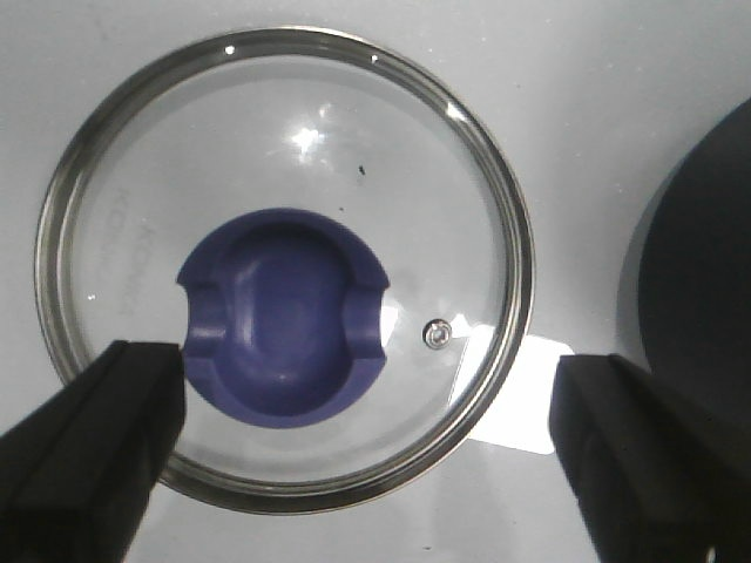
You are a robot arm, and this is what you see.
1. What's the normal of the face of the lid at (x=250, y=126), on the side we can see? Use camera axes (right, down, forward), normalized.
[0.07, 0.19, -0.98]
